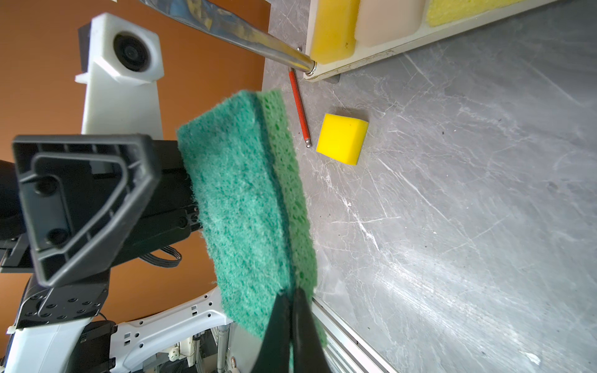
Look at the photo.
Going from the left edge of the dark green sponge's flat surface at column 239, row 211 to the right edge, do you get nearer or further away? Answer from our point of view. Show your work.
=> Normal (right, down, forward): (-0.53, 0.25, -0.81)
Result: Nearer
